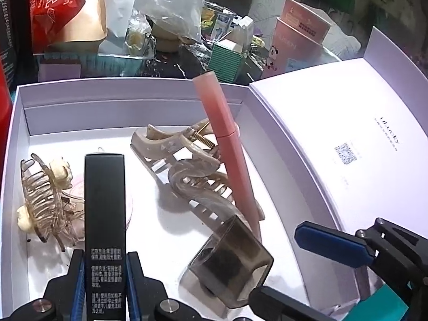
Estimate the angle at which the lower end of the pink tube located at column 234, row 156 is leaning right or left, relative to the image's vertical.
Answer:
18° right
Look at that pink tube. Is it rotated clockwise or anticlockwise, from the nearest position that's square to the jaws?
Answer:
anticlockwise
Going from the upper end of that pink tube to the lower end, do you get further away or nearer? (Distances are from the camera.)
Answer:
further away
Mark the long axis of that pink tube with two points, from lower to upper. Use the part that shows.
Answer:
column 256, row 242 and column 201, row 74
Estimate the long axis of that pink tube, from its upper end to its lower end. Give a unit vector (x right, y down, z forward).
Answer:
[0.33, 0.89, 0.31]
